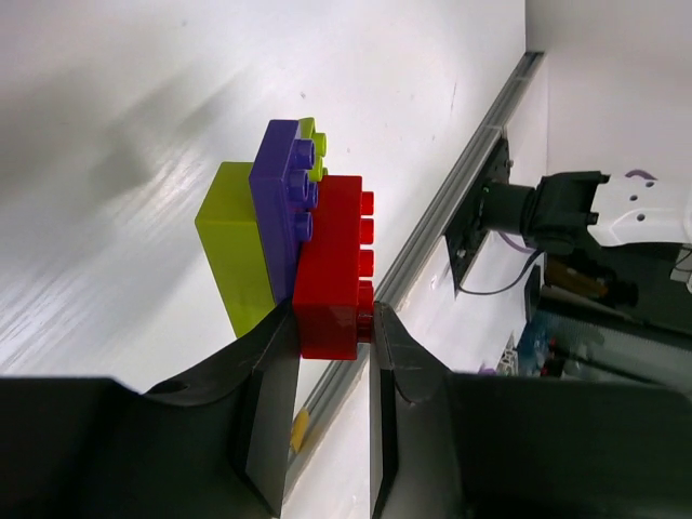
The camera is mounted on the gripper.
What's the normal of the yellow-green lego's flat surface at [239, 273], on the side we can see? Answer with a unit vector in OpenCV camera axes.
[-0.11, 0.67, -0.74]
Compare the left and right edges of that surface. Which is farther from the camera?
The left edge.
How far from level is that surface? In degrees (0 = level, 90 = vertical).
62°.
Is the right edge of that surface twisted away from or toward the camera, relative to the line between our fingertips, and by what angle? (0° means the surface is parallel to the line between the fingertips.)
6° toward the camera.
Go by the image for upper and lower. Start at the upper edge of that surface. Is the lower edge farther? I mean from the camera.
Yes.
